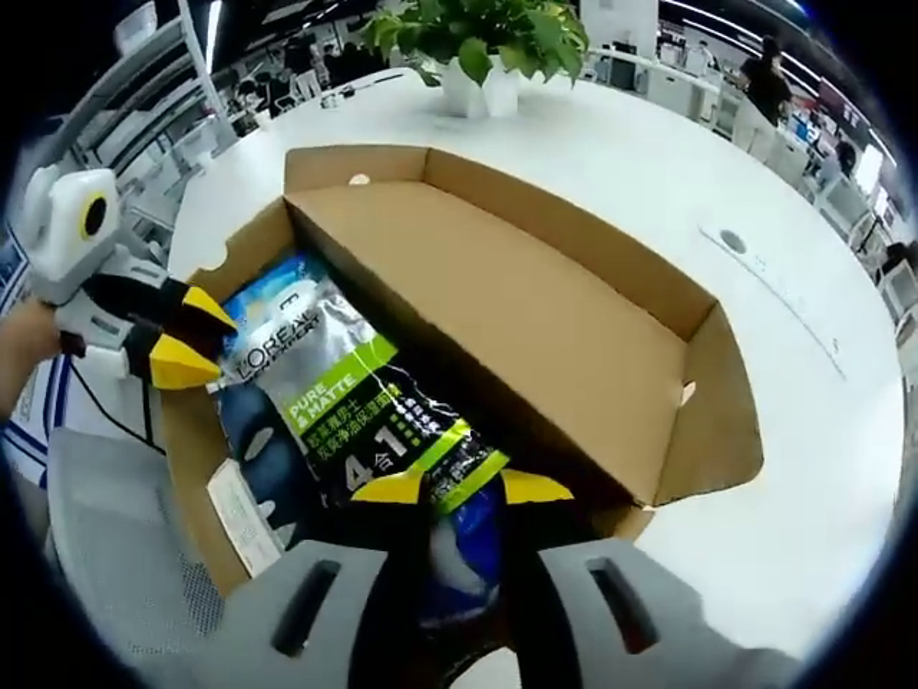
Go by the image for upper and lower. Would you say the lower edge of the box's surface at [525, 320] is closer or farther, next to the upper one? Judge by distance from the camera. Closer
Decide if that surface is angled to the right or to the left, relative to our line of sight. Right
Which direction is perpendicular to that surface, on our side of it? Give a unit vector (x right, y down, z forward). (0.25, -0.73, -0.64)
